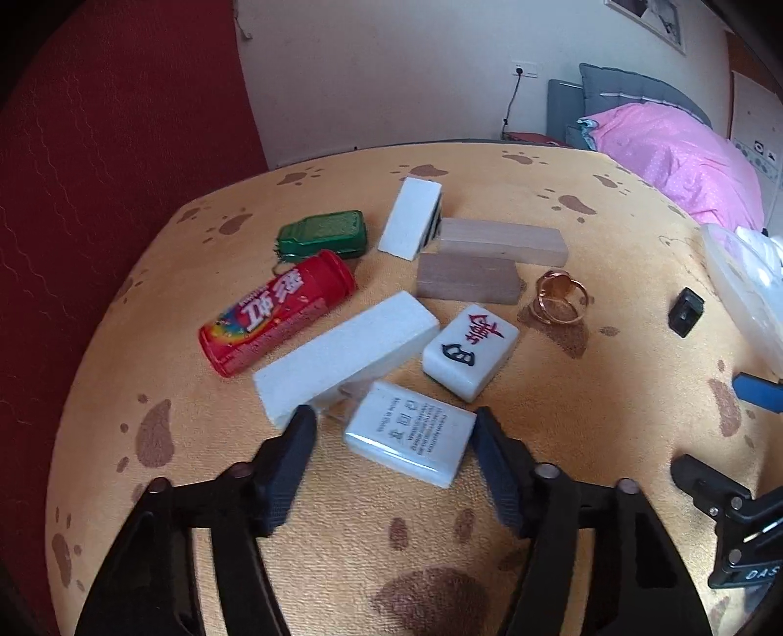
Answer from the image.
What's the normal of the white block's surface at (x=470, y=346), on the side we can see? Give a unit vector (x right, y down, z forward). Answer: x=-0.08, y=-0.66, z=-0.75
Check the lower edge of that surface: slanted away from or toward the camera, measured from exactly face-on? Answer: Toward.
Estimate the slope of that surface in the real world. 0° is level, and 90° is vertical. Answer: 1°.
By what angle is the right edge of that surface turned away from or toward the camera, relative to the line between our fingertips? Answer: 5° toward.
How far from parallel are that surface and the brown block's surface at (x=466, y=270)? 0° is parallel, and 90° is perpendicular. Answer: 3°.
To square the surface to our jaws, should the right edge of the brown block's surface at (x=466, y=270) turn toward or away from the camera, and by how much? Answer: Turn it 7° away from the camera.
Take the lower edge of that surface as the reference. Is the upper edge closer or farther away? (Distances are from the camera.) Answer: Farther away.
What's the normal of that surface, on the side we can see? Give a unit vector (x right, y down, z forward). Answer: x=-0.11, y=-0.63, z=-0.77
